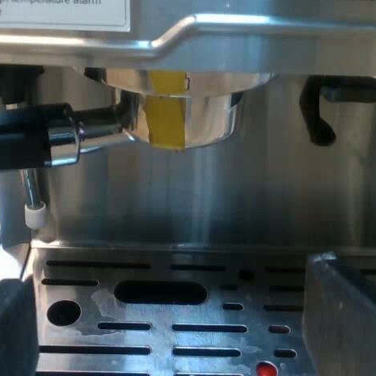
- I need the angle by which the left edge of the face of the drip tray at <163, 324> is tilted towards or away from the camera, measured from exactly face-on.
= 3° towards the camera
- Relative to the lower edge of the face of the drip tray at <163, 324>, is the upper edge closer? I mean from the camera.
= no
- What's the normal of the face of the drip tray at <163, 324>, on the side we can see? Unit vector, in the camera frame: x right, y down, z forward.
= [0.07, -0.81, -0.58]
